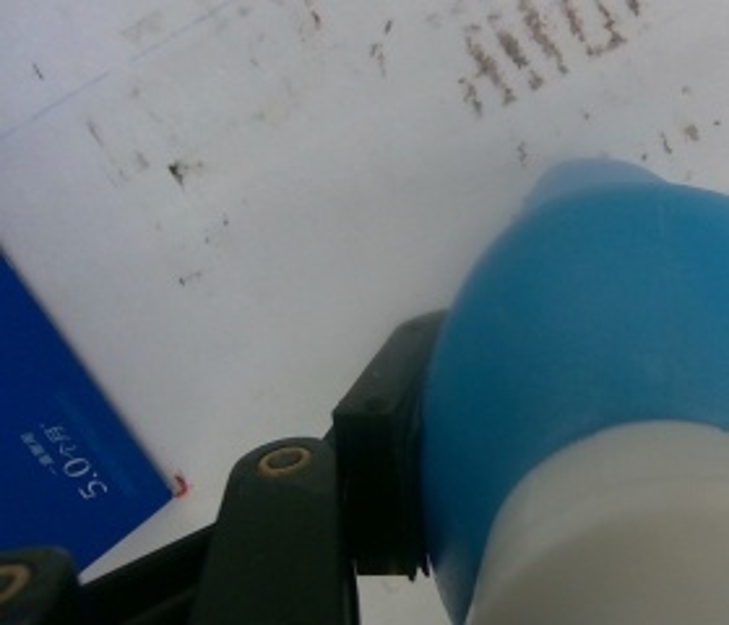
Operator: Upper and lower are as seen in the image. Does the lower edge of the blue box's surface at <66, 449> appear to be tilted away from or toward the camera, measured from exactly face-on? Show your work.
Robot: Normal (right, down, forward): [0.82, -0.41, -0.41]
Result: toward the camera
